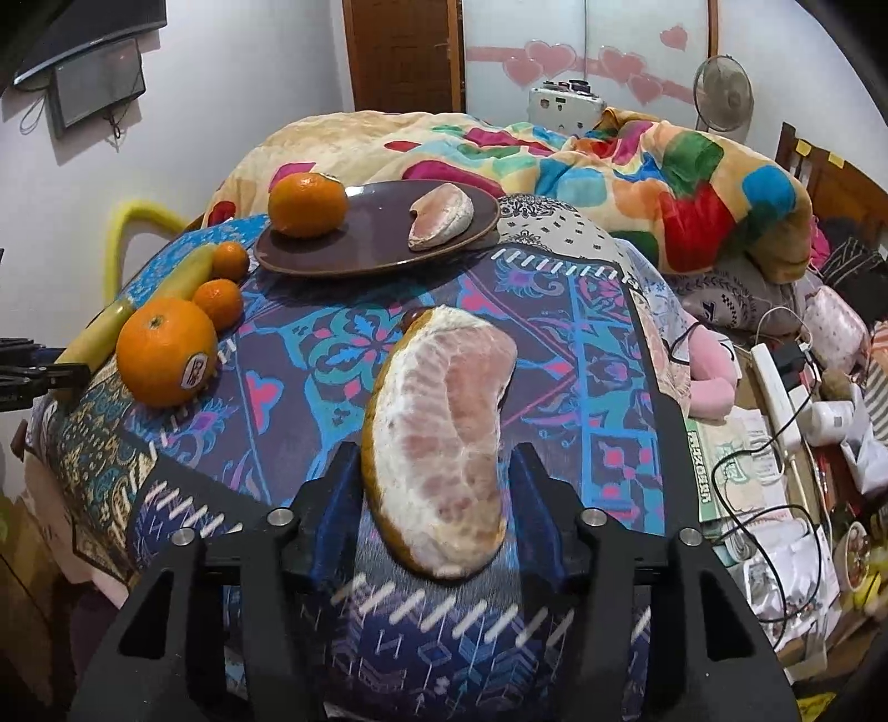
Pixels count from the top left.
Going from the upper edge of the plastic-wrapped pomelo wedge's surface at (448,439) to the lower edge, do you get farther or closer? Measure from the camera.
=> Closer
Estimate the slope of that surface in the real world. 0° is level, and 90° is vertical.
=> 25 degrees
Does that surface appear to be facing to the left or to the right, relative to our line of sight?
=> Right
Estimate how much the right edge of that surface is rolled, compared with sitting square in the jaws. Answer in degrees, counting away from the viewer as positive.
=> 21
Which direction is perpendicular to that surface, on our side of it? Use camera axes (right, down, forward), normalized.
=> (0.38, -0.54, -0.75)
